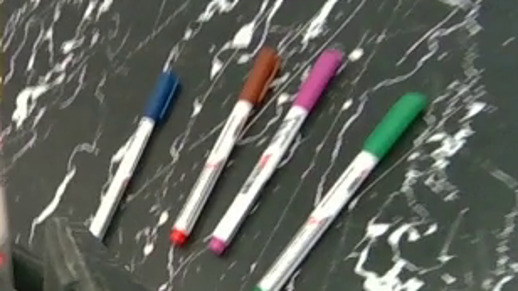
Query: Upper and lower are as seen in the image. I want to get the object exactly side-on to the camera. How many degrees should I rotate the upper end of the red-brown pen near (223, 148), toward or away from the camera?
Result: turn it 20 degrees toward the camera
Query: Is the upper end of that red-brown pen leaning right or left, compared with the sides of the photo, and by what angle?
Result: 27 degrees right
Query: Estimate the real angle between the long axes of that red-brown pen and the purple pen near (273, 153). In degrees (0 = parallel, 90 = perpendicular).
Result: 5 degrees
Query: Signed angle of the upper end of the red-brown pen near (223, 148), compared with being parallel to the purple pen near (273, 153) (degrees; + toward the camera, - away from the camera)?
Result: -3
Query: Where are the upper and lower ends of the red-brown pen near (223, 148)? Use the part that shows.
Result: (274, 49) and (174, 243)
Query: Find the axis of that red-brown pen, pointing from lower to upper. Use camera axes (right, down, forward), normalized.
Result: [0.40, -0.84, 0.36]
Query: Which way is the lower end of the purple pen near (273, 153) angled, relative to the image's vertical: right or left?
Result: left
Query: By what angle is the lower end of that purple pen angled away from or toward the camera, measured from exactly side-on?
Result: 19 degrees toward
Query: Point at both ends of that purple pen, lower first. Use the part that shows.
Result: (214, 251) and (337, 48)
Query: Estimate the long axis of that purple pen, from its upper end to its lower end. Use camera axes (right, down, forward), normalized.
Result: [-0.47, 0.82, -0.31]
